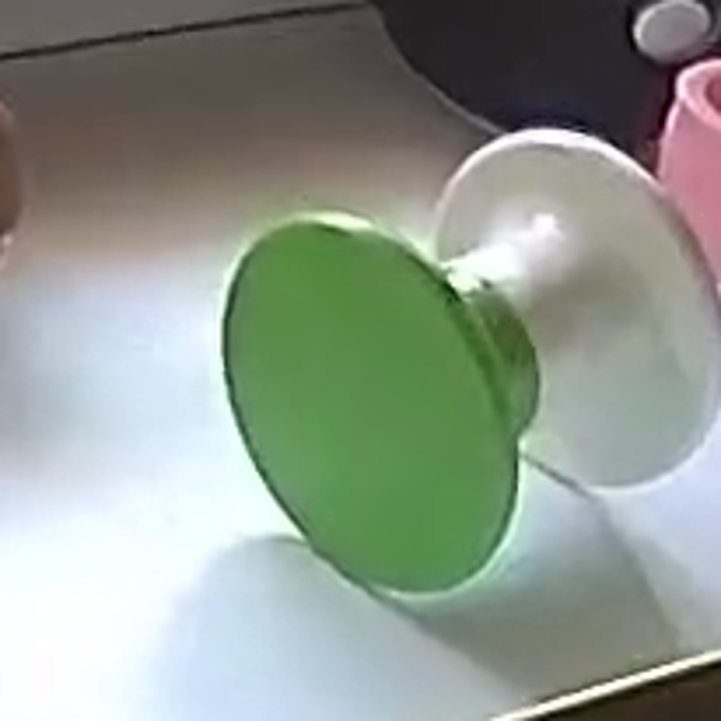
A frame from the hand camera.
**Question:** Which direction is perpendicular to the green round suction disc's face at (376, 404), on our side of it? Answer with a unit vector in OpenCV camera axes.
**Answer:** x=-0.61, y=0.31, z=-0.73

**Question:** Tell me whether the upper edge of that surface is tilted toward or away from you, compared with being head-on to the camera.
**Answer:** toward

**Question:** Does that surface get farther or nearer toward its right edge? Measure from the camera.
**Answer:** nearer

